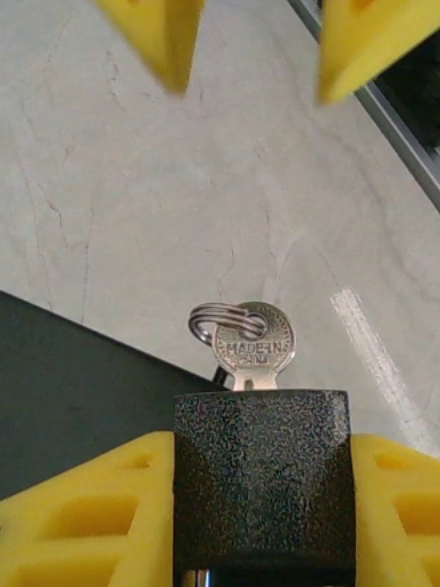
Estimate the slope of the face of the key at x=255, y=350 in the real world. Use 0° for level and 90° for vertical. 7 deg
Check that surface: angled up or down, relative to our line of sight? up
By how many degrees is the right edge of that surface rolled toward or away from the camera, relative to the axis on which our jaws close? 3 deg toward the camera
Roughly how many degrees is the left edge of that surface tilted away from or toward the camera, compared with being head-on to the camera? 5 deg away from the camera
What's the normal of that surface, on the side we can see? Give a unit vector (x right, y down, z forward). [-0.14, -0.44, -0.89]
